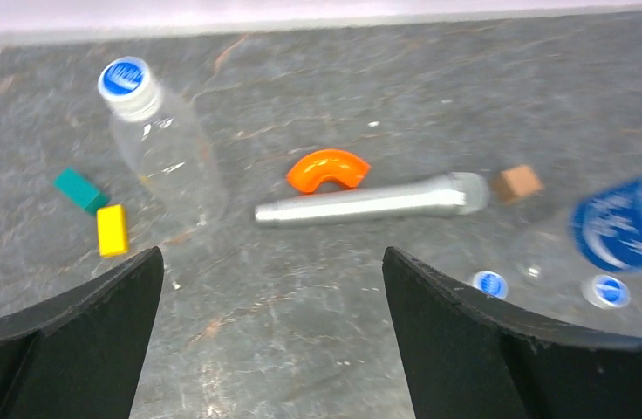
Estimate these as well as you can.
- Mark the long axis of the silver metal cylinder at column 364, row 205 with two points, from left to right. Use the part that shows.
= column 254, row 216 and column 489, row 192
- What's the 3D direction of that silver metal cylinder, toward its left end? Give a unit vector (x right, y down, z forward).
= x=-0.99, y=0.10, z=-0.07
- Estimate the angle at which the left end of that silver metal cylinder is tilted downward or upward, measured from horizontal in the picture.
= 6 degrees down
